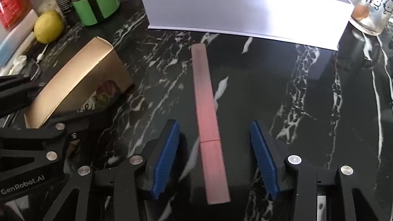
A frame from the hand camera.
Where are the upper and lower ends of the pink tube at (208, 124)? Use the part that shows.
(198, 43) and (219, 203)
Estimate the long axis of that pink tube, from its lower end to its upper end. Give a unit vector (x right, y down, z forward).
(-0.08, -0.88, 0.47)
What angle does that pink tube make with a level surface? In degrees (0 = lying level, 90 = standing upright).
0°
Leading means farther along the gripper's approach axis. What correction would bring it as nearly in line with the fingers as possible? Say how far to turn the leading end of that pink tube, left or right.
Turn it right by 10°
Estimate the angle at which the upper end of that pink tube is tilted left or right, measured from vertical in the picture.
Left by 7°
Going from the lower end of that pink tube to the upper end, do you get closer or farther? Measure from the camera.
Farther
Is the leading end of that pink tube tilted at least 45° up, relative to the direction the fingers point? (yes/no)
No
